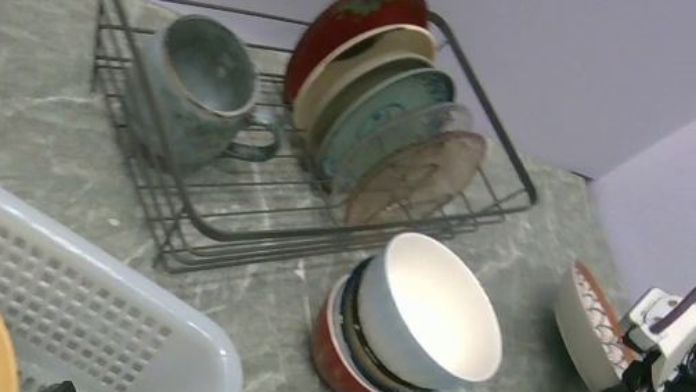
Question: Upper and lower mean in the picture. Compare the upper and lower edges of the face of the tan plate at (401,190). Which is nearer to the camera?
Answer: The upper edge.

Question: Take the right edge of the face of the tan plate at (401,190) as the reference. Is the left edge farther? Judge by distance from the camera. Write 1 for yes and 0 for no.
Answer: 0

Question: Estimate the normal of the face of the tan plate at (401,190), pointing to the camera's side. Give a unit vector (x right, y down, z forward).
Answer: [0.56, 0.56, -0.62]

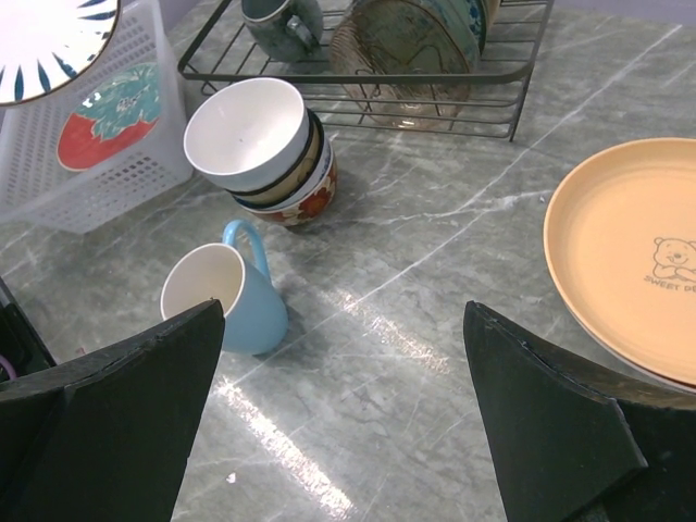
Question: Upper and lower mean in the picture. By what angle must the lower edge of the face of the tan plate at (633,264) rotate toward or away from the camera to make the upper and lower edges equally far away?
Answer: Turn it 24 degrees away from the camera.

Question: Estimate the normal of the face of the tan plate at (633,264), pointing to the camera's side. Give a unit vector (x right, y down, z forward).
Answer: [-0.22, -0.39, -0.89]

